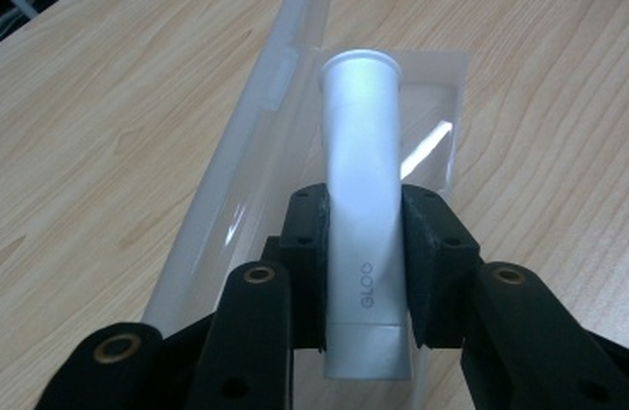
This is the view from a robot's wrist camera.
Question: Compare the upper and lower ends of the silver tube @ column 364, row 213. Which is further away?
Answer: upper

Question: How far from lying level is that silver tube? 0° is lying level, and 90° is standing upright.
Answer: 9°

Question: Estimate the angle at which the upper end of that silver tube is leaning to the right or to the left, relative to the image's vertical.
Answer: 1° left

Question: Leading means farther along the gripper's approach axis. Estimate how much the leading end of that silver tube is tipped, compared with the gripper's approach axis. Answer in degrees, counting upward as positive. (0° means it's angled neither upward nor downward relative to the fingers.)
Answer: 54

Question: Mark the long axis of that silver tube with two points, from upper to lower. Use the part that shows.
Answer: column 361, row 49 and column 367, row 379

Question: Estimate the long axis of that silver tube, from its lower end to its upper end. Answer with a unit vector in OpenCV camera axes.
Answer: (0.03, -0.95, 0.31)

